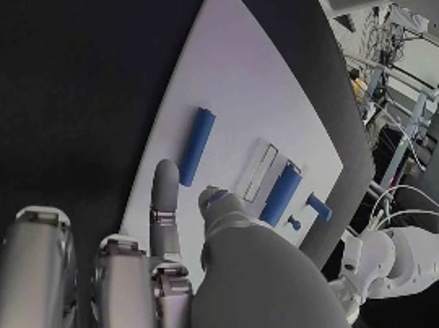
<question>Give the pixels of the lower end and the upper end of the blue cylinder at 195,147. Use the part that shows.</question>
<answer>182,184 and 207,110</answer>
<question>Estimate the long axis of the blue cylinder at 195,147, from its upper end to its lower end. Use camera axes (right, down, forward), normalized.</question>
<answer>[-0.41, 0.90, 0.17]</answer>
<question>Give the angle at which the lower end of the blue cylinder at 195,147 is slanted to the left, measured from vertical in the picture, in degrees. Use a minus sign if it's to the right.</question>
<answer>18</answer>
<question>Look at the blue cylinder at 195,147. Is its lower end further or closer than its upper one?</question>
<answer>Further</answer>
